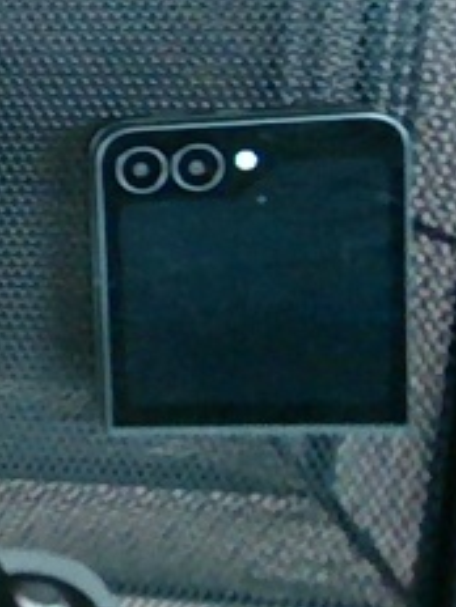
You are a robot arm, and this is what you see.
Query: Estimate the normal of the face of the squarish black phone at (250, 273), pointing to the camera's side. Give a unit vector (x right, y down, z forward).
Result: (0.32, 0.32, -0.89)
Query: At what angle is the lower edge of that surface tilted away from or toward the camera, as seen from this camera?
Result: away from the camera by 18 degrees
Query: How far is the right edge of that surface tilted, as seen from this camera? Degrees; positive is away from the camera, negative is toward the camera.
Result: 21
